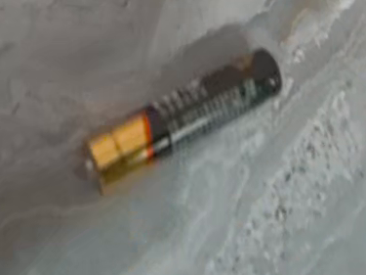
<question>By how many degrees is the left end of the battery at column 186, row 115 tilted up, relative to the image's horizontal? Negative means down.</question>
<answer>-28</answer>
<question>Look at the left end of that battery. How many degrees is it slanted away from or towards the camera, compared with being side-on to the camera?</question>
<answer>Towards by 18 deg.</answer>
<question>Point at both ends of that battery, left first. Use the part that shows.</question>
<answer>column 88, row 167 and column 278, row 65</answer>
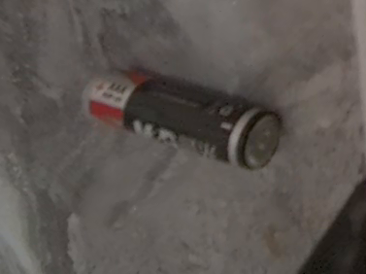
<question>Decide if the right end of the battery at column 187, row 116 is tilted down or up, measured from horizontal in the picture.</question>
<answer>Down.</answer>
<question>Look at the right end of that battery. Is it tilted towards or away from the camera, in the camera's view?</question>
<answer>Towards.</answer>
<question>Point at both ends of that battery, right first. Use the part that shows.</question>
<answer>column 277, row 146 and column 89, row 82</answer>
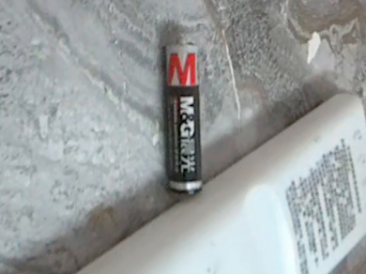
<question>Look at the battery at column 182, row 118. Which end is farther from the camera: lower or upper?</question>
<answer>Lower.</answer>
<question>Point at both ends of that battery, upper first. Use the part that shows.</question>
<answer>column 180, row 46 and column 185, row 193</answer>
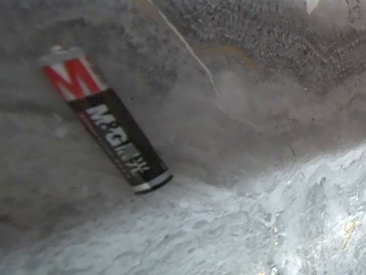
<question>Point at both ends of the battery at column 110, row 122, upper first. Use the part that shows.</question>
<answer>column 60, row 45 and column 153, row 190</answer>
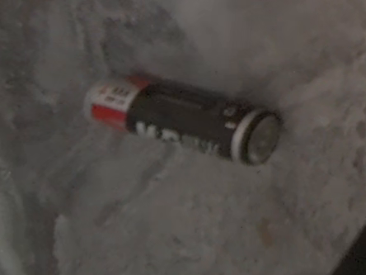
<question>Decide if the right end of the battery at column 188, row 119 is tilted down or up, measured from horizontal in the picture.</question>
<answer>Down.</answer>
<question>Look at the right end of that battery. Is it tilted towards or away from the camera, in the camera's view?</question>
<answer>Towards.</answer>
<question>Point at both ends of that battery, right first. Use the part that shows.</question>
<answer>column 277, row 145 and column 89, row 91</answer>
